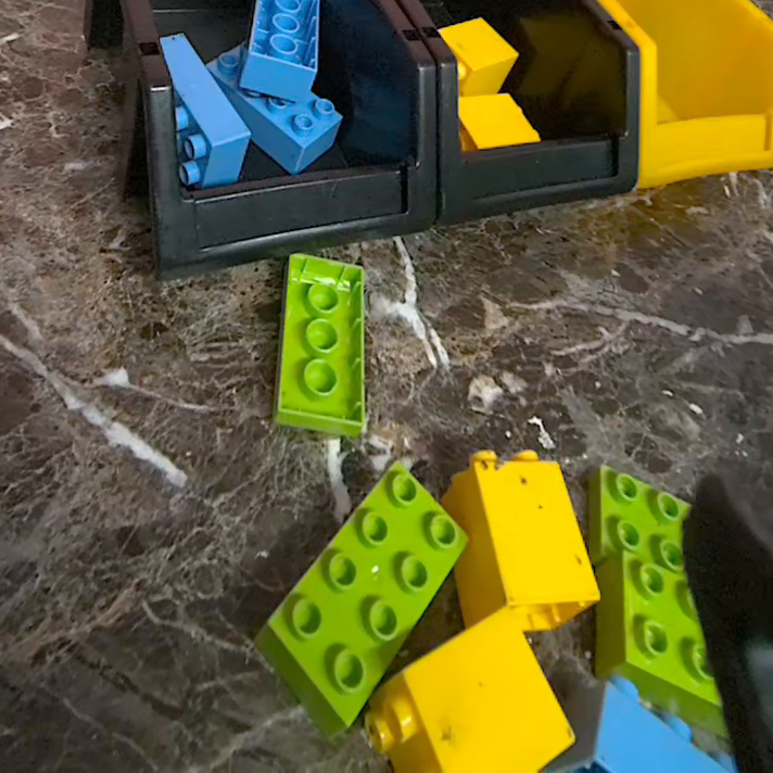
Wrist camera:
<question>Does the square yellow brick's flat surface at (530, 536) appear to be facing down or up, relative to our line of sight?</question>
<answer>up</answer>
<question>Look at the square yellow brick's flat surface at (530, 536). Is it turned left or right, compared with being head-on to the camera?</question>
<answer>right</answer>
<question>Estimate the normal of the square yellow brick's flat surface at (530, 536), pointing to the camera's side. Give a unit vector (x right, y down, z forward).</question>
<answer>(0.33, -0.46, -0.83)</answer>
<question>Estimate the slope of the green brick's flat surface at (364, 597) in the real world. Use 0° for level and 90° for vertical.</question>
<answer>2°</answer>
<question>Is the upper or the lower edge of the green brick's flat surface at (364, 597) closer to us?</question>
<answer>lower</answer>
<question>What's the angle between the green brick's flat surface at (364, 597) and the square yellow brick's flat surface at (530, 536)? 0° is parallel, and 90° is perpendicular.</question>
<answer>2°</answer>
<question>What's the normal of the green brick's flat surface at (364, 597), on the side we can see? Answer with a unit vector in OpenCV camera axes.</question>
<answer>(0.30, -0.47, -0.83)</answer>
